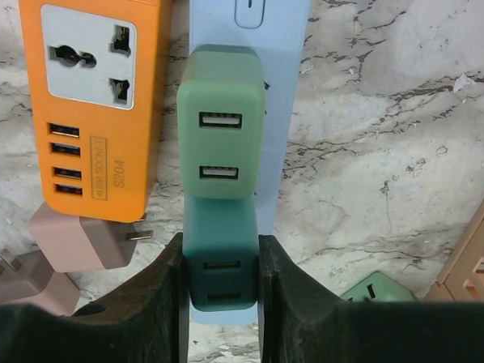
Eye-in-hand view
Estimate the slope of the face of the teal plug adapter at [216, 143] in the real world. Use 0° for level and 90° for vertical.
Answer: 0°
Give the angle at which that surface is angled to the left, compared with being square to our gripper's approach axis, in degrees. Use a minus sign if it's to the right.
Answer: -1
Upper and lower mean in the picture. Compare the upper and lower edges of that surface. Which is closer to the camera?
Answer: upper
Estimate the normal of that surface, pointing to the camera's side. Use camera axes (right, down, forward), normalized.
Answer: (0.02, 0.54, -0.84)
